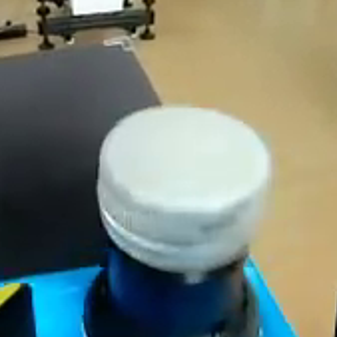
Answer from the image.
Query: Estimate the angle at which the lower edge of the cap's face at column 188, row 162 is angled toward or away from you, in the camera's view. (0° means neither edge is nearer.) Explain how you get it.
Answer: Normal (right, down, forward): (0.08, -0.62, -0.78)
Result: toward by 39°
